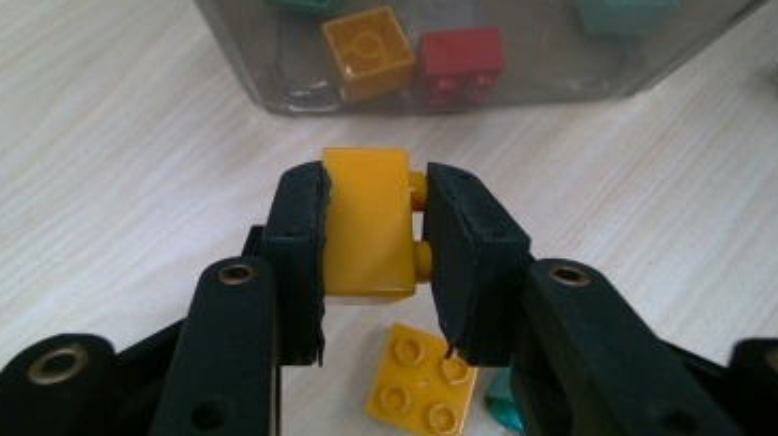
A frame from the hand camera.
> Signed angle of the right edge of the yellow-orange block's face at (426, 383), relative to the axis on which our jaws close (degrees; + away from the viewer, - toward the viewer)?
-4
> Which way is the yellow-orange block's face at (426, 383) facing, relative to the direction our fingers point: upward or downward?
Upward
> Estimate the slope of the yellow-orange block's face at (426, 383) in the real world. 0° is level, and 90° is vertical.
3 deg
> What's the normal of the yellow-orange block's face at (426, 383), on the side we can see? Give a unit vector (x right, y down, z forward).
(0.03, -0.29, -0.96)
